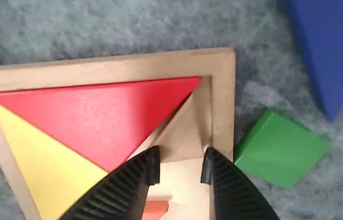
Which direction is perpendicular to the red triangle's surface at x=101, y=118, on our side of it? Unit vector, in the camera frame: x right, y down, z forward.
[-0.01, 0.43, -0.91]

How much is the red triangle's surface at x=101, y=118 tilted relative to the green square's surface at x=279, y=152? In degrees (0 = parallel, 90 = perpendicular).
3°

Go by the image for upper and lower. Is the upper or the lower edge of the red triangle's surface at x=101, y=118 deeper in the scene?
lower

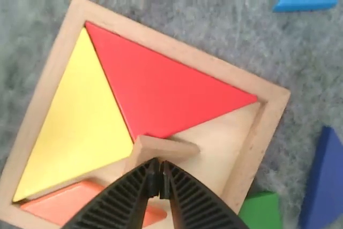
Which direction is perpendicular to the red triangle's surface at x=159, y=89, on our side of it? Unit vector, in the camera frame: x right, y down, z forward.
[0.07, 0.03, -1.00]

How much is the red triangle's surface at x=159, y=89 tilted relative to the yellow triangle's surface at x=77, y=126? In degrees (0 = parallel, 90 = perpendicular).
2°

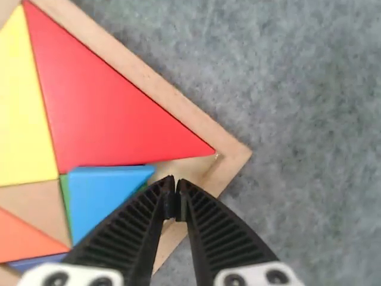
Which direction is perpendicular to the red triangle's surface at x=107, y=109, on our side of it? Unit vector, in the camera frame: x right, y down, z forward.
[0.13, 0.21, -0.97]

